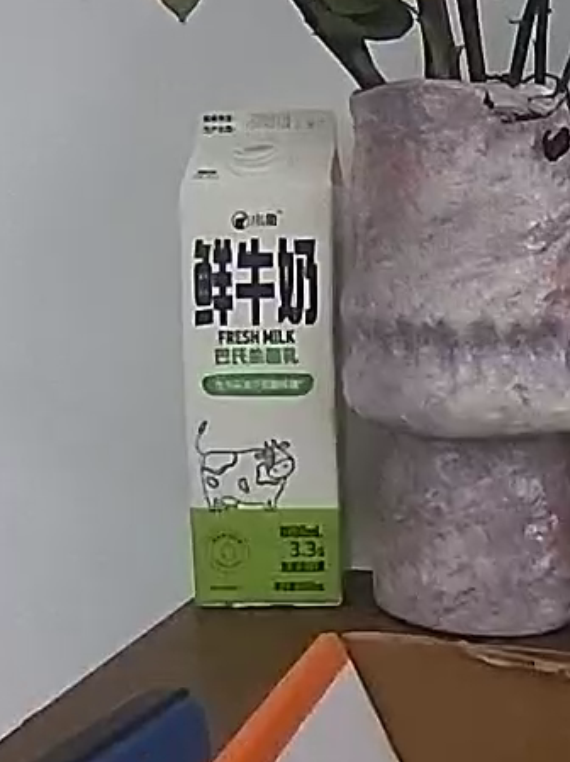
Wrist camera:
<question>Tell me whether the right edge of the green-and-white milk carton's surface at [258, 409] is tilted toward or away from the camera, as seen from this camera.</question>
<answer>toward</answer>
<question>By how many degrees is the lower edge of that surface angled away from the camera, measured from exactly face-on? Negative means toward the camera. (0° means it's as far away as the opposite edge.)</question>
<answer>9</answer>
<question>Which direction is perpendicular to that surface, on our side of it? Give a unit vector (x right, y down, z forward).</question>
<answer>x=-0.14, y=0.13, z=-0.98</answer>
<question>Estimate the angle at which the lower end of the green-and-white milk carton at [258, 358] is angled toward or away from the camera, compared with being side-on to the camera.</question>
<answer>away by 6°</answer>
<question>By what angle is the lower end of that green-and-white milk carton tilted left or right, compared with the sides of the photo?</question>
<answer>right by 2°</answer>
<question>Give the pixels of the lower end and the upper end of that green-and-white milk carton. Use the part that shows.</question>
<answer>[269, 608] and [256, 107]</answer>
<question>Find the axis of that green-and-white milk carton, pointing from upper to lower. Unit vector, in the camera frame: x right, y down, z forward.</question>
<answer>x=0.03, y=0.99, z=0.12</answer>
